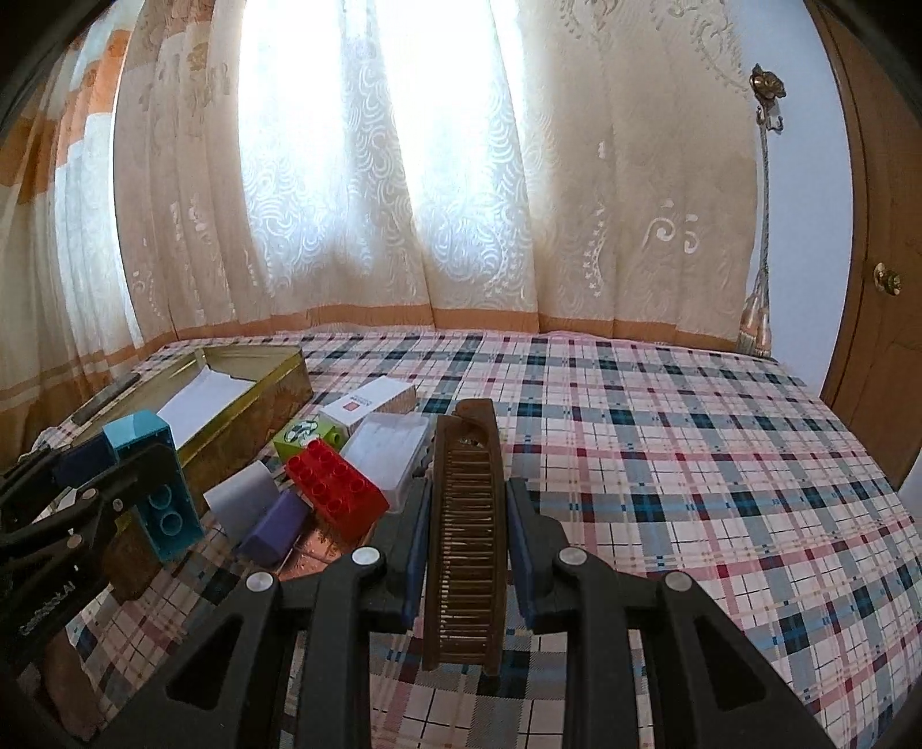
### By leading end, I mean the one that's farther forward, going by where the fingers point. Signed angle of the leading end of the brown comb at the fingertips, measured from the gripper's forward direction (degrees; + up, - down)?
38

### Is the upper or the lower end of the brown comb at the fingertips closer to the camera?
the lower end

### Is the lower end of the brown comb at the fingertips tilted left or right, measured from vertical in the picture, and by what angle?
left by 1°

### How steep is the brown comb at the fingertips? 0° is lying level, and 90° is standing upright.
22°

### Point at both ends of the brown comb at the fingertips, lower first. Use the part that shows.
(464, 675) and (467, 398)

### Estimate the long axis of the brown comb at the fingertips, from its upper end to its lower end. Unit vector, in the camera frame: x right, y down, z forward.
(-0.02, 0.76, -0.65)

